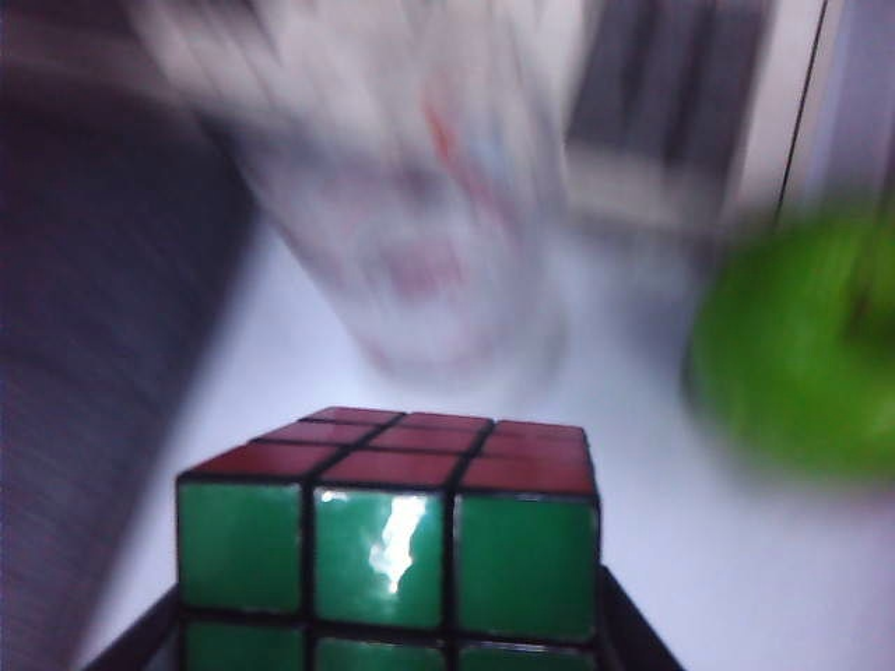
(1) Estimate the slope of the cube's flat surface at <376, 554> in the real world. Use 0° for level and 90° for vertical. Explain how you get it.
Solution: Normal (right, down, forward): x=-0.10, y=0.09, z=-0.99
Up: x=-0.05, y=-0.30, z=-0.95
Result: 23 degrees
